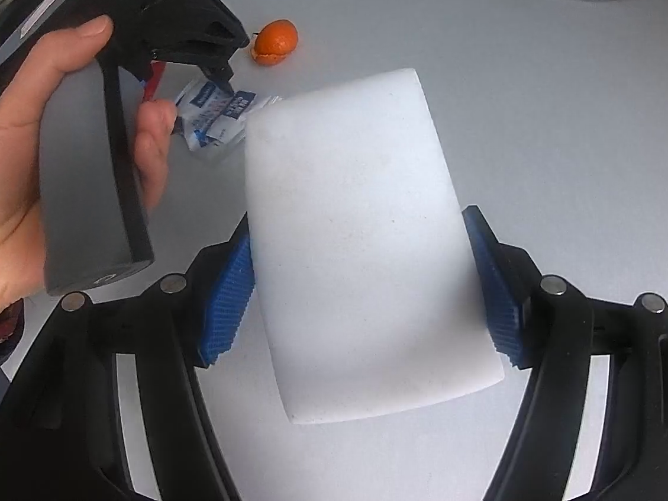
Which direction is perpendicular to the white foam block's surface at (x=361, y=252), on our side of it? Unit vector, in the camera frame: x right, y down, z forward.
x=-0.20, y=-0.12, z=-0.97
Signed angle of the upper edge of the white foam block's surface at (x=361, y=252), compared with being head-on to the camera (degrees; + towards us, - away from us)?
-7
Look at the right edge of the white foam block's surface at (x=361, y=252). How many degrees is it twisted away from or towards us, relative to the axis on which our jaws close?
towards by 8 deg
